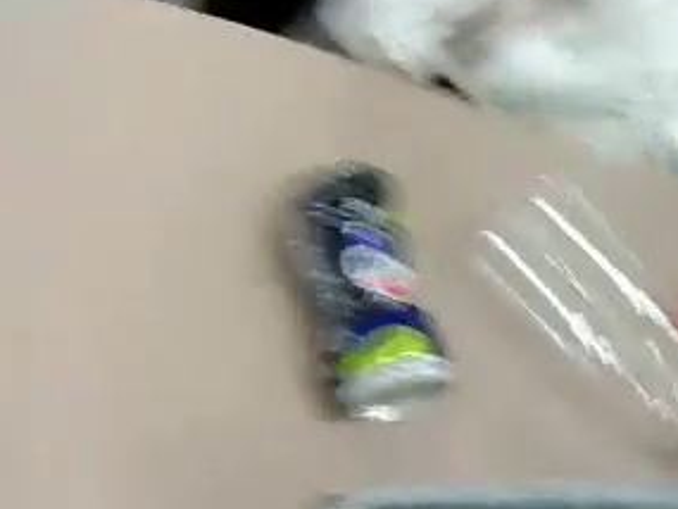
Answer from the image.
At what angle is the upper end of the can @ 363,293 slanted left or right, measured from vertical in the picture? 18° left.
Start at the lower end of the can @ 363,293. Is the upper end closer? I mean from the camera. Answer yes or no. No.
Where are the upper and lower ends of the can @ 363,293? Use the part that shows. 323,169 and 404,417
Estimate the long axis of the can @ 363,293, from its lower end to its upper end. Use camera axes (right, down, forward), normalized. (-0.26, -0.82, 0.52)
